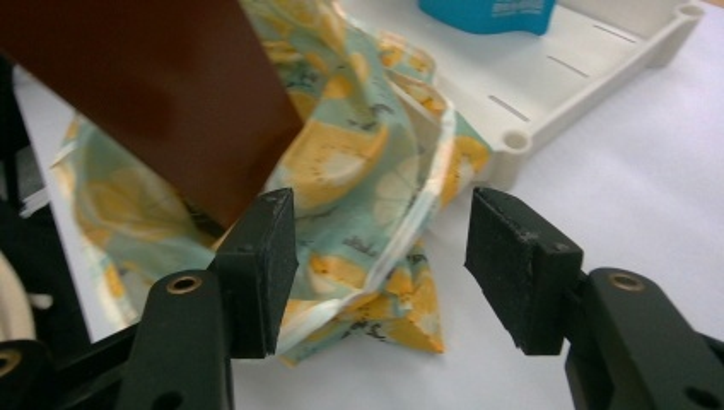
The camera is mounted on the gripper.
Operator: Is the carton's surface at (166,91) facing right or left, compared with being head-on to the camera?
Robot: right
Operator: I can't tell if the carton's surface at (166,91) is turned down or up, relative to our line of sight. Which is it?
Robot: down
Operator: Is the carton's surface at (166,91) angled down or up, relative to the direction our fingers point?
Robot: down
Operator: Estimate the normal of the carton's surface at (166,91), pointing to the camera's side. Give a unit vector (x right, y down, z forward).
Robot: (0.61, 0.55, -0.57)
